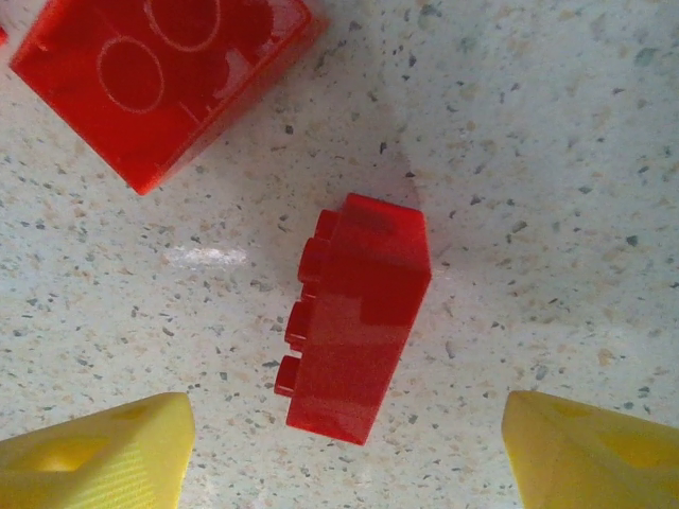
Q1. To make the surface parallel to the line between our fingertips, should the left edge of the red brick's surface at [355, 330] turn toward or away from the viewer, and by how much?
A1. turn it toward the viewer by 8 degrees

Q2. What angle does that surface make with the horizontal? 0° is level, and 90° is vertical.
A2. 3 degrees

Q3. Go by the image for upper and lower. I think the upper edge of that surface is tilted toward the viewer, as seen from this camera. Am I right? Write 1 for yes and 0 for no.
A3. 1

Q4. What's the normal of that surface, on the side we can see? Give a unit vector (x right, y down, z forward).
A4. [-0.15, 0.40, -0.90]

